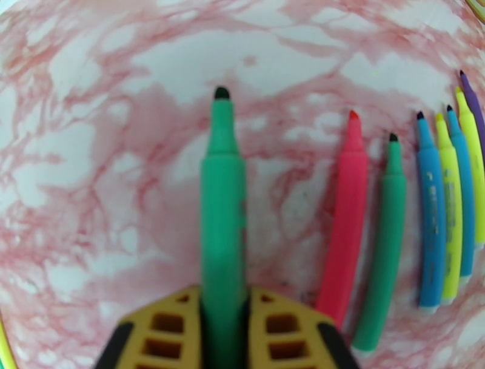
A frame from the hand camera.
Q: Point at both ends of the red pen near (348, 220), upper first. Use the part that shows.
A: (354, 110) and (326, 326)
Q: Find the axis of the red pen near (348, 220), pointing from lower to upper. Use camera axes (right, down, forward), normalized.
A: x=0.16, y=-0.98, z=0.15
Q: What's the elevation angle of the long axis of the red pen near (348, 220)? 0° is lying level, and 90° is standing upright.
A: 2°
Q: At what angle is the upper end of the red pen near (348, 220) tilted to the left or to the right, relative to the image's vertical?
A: to the right by 7°
